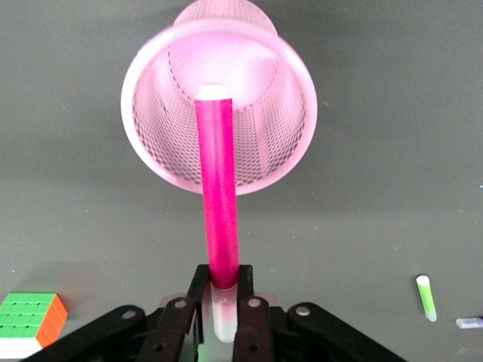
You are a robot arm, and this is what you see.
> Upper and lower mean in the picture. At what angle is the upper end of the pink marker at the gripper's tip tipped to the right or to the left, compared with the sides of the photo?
3 degrees to the left
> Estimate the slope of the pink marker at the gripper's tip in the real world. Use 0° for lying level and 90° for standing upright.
18 degrees
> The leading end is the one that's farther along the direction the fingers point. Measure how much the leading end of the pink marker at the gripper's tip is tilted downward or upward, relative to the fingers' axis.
74 degrees downward
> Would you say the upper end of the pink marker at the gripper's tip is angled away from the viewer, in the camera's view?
no
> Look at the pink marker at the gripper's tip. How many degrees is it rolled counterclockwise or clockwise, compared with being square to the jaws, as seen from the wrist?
0 degrees
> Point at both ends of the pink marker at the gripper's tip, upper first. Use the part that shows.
(214, 84) and (225, 289)
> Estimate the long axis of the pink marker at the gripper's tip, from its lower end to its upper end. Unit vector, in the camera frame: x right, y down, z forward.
x=-0.02, y=-0.93, z=-0.36
